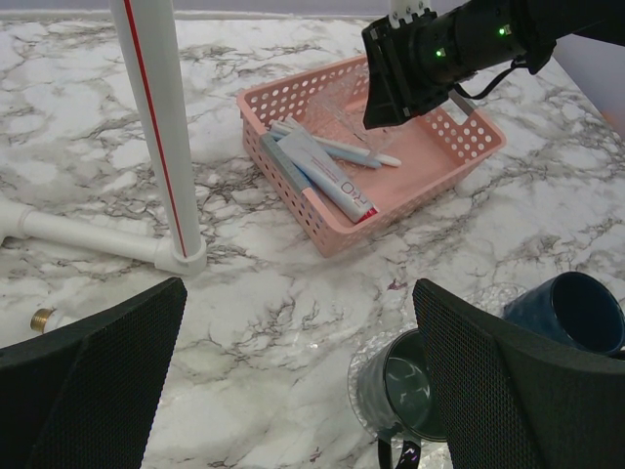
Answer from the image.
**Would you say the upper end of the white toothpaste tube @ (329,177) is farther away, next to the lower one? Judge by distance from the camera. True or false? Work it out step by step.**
Ends: upper (287,133); lower (369,220)
Axis, lower to upper (right, down, forward): x=-0.65, y=-0.73, z=0.22
Result: True

